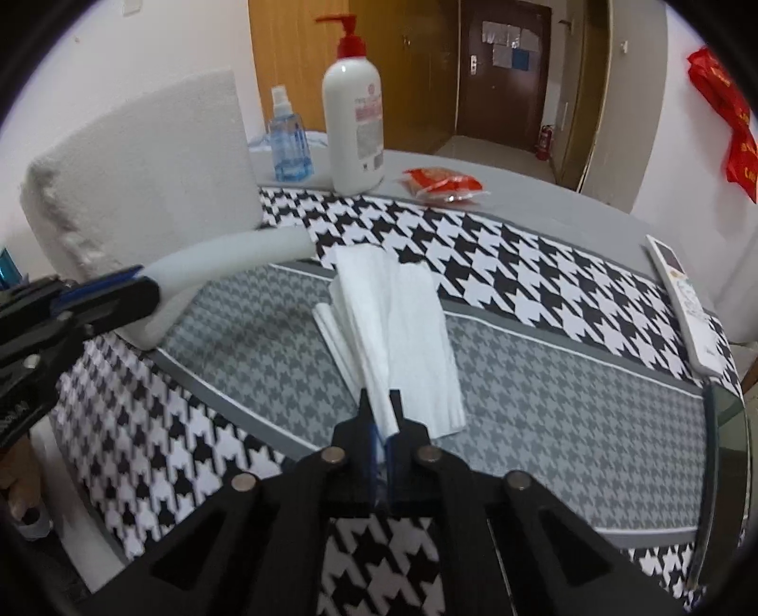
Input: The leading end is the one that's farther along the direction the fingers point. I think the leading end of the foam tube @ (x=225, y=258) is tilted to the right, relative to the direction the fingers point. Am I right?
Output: yes
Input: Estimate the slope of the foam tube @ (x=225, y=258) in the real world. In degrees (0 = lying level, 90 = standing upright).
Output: 8°
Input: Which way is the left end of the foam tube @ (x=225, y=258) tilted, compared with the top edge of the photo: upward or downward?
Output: down
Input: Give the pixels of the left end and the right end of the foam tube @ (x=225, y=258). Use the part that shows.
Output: (x=140, y=286) and (x=313, y=236)
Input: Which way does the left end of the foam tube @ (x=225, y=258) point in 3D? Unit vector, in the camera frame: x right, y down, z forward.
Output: x=-0.89, y=0.25, z=-0.37
